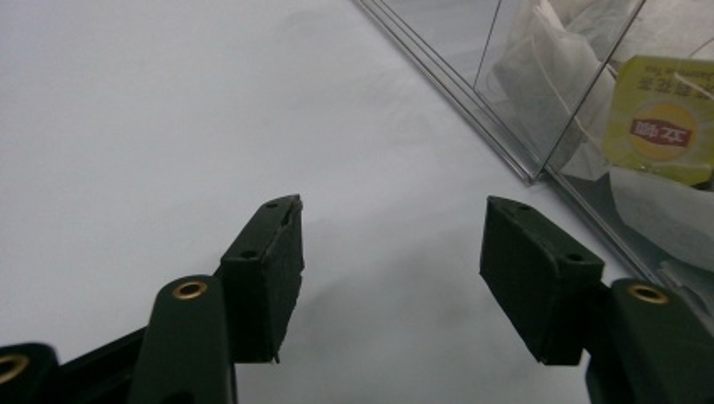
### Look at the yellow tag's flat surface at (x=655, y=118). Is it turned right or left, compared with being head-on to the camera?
Left

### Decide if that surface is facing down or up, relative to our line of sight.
Down

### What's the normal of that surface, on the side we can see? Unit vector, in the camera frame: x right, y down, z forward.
(-0.89, 0.30, -0.33)

